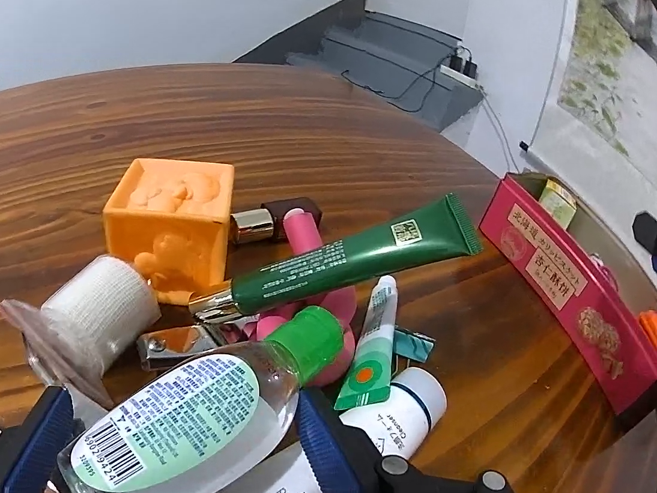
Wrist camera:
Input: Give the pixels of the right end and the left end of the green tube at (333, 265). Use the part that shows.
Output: (473, 217) and (190, 312)
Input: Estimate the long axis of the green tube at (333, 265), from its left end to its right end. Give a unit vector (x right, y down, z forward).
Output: [0.93, -0.33, -0.16]
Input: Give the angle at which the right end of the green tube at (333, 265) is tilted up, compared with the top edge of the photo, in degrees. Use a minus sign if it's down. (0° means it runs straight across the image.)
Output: 18
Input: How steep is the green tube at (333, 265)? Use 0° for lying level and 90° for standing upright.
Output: 37 deg
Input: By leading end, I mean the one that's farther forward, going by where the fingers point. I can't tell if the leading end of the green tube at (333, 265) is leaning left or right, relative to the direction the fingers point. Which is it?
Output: Left
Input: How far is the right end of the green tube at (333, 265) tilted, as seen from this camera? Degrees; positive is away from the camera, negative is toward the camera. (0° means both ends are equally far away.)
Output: -12
